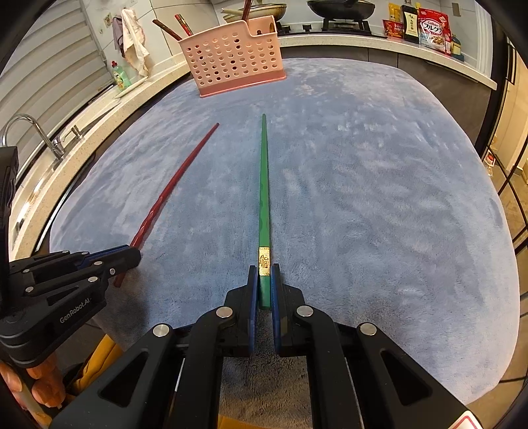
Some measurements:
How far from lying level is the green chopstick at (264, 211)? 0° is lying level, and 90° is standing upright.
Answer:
2°
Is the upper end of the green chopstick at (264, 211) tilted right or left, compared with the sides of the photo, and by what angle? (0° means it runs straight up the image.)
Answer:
0°
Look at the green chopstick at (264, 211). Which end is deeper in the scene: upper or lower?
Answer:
Upper
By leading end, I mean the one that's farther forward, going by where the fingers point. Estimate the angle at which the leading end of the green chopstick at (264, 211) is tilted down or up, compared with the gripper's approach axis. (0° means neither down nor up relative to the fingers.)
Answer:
Up by 39°
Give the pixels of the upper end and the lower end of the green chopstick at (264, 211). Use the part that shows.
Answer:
(263, 114) and (265, 309)
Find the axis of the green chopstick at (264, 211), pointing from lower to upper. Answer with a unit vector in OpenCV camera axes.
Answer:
[0.00, -0.79, 0.62]
